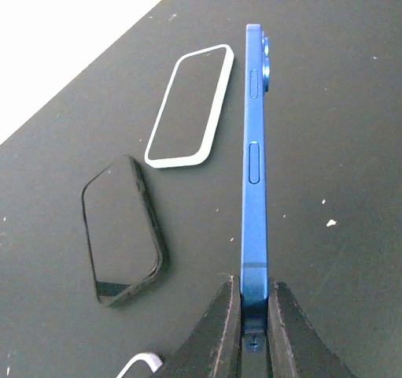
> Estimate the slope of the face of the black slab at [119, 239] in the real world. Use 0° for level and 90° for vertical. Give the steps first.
Normal (right, down, forward): [-0.54, -0.40, -0.74]
Up: [-0.53, -0.42, -0.73]
Result: 1 deg
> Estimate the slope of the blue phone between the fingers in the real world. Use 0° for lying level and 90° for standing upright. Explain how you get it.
Ends: upper [257, 24]; lower [251, 350]
Axis, lower to upper (right, down, forward): [0.10, -0.85, 0.51]
Up: [-0.53, -0.42, -0.73]
Result: 4 deg
